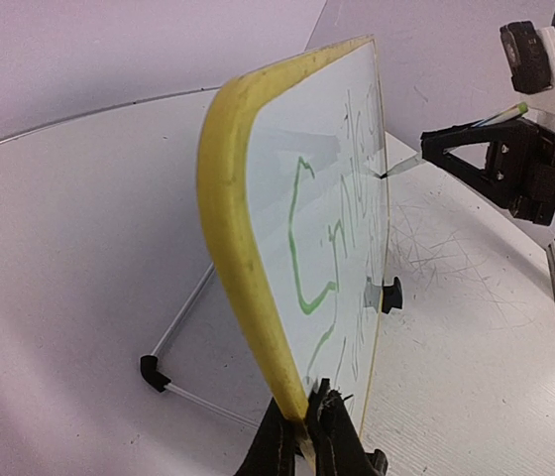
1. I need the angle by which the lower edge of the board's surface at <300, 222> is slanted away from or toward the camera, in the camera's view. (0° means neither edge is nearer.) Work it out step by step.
Normal (right, down, forward): (0.92, 0.01, -0.38)
Result: 1° toward the camera
